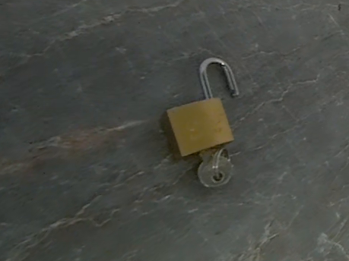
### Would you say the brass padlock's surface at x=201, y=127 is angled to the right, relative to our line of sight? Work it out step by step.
Normal (right, down, forward): x=0.34, y=-0.29, z=-0.89
Result: yes

